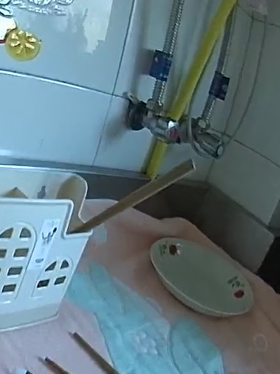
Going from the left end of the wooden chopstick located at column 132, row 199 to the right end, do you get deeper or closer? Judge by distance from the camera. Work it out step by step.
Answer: Ends: right column 194, row 163; left column 69, row 235
Axis, left to right (right, down, forward): [0.86, -0.50, -0.10]
Result: Closer.
